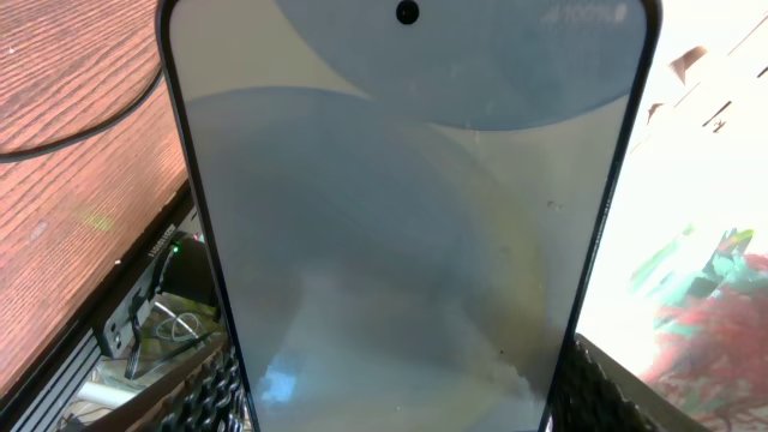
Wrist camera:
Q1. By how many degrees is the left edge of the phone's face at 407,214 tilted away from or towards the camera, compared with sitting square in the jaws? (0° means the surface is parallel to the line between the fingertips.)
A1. Away from the camera by 2 degrees

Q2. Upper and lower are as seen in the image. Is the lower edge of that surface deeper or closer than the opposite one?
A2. Deeper

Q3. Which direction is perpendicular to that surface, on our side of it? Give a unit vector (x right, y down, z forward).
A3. (-0.04, 0.42, -0.90)

